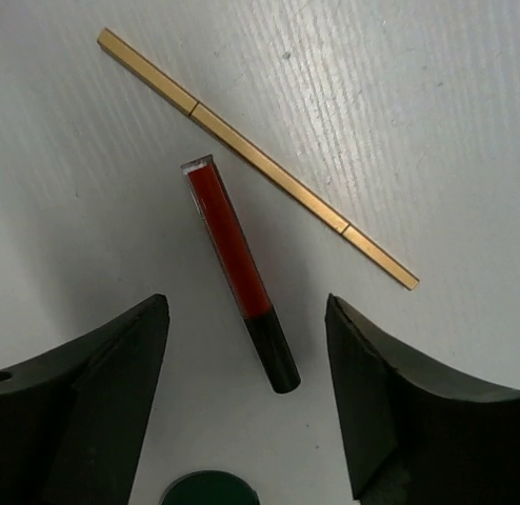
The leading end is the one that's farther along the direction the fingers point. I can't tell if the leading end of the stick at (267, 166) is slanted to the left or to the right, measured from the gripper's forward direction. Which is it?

left

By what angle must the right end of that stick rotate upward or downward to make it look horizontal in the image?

turn it up by 38 degrees

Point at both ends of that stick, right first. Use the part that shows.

(417, 285) and (99, 34)

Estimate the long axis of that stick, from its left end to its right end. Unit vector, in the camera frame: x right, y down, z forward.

(0.79, 0.58, 0.19)

